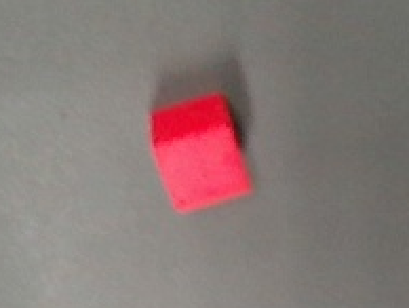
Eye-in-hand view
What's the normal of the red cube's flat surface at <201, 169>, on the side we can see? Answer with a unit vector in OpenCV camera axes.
[0.05, 0.42, -0.91]
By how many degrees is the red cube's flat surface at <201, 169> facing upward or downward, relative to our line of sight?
Downward by 26°.
